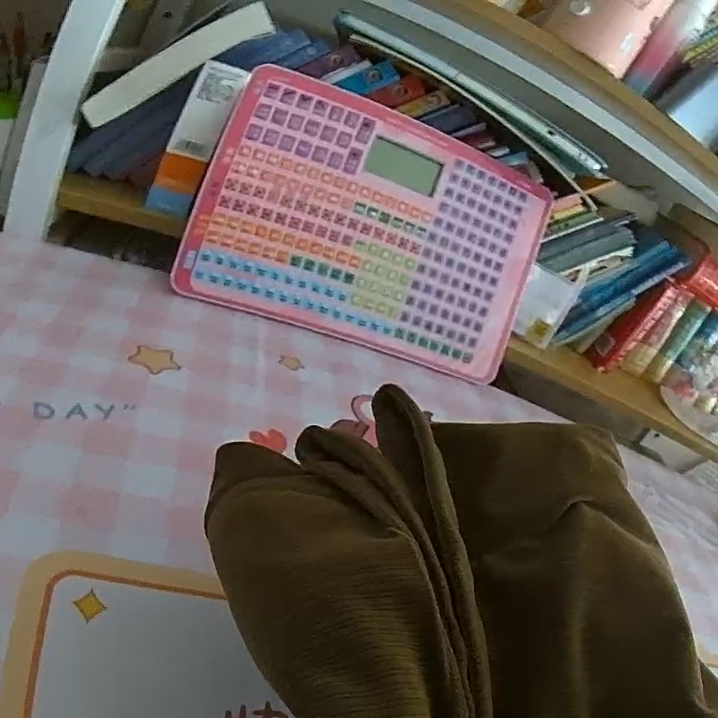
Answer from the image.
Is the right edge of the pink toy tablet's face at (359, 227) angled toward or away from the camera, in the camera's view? away from the camera
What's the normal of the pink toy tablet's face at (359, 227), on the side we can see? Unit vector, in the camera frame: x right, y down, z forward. [0.34, 0.08, -0.94]
